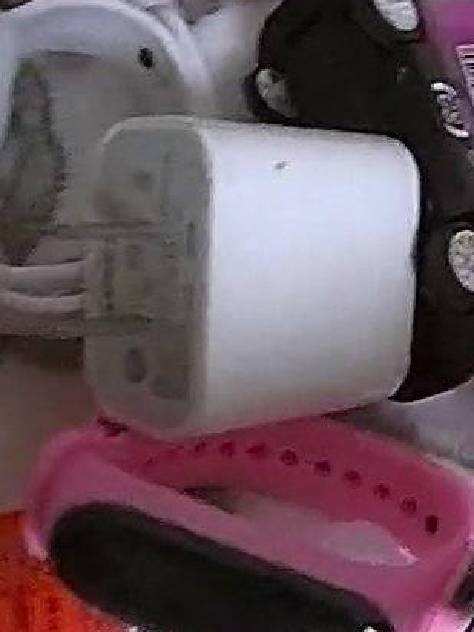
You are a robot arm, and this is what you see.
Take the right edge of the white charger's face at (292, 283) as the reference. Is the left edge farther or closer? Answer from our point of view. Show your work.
Normal (right, down, forward): [0.64, 0.11, -0.76]
Result: closer
